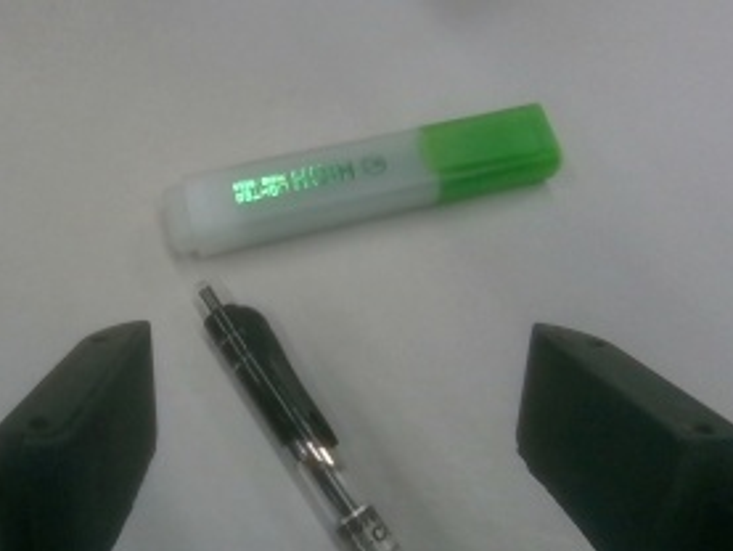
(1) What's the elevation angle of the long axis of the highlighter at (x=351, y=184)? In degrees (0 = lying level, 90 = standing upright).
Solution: 0°
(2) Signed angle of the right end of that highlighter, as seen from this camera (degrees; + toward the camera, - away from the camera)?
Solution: -13
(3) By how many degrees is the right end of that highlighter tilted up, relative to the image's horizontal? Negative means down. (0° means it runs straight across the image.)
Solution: 13
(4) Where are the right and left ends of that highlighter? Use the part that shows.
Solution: (x=556, y=137) and (x=166, y=227)
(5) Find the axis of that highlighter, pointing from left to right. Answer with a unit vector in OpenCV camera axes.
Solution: [0.96, -0.23, 0.19]
